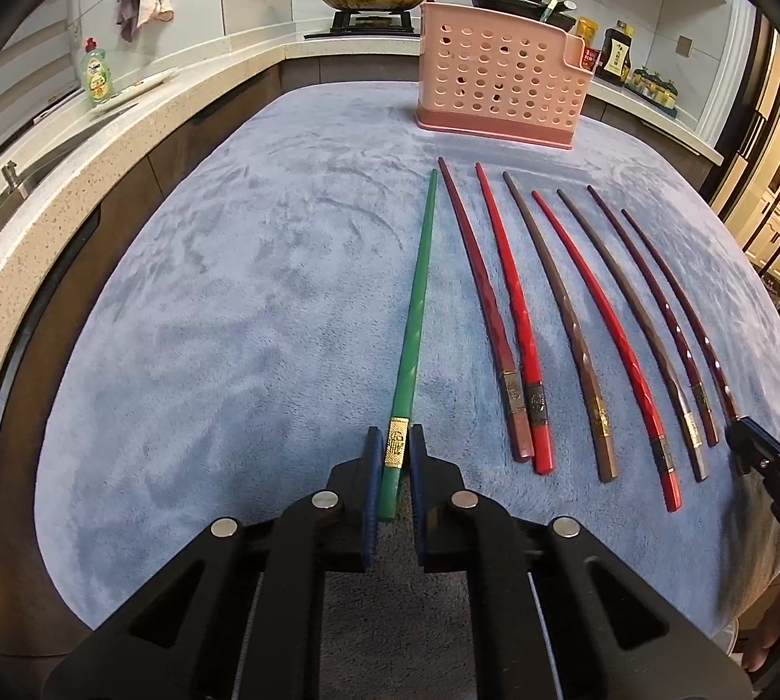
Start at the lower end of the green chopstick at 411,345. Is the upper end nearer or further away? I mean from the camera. Further away
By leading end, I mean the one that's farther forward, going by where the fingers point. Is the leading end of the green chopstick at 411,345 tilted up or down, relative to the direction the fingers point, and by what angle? Up by 43 degrees
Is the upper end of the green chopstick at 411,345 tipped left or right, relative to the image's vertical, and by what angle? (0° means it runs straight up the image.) Right by 8 degrees
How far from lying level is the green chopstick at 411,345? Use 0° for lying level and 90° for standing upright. 1 degree
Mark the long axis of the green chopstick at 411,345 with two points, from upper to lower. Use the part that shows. 435,169 and 384,520
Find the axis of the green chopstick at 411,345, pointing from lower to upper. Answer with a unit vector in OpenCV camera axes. x=0.15, y=-0.84, z=0.52
